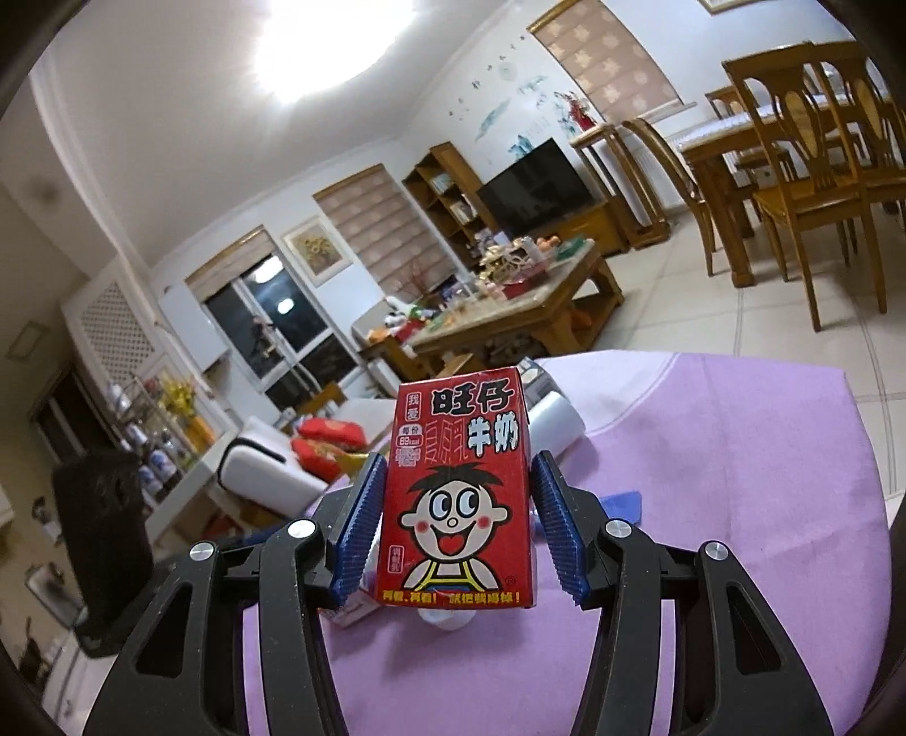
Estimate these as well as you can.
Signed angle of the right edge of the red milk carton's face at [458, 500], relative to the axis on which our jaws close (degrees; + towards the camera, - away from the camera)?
13

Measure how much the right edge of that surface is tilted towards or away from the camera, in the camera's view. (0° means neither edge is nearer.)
13 degrees towards

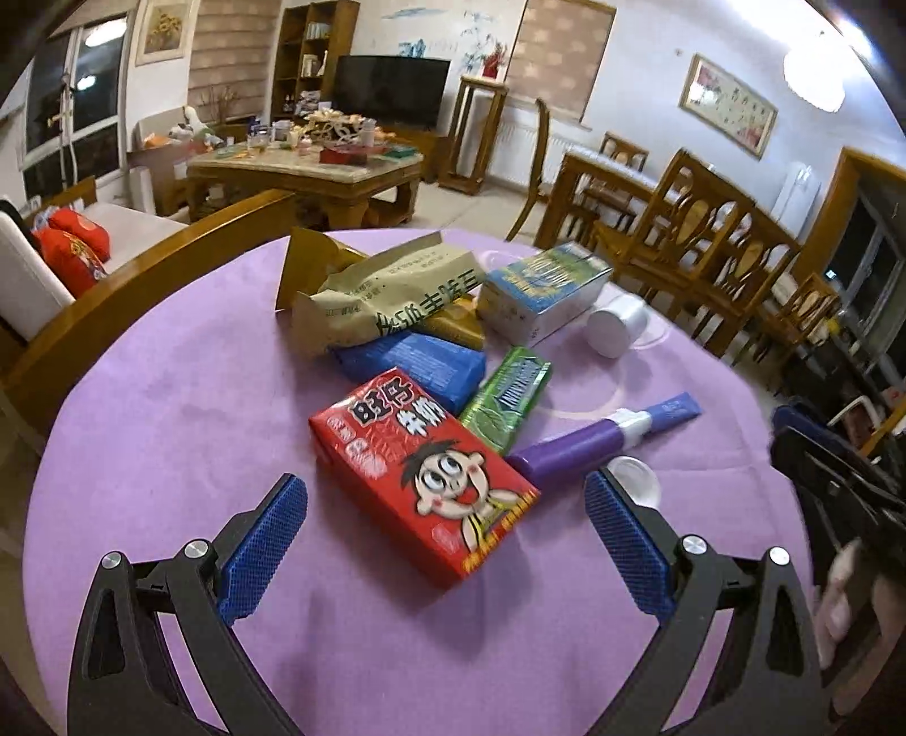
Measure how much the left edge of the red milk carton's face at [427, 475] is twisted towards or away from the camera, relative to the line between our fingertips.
10 degrees towards

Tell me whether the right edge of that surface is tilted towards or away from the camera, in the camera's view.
away

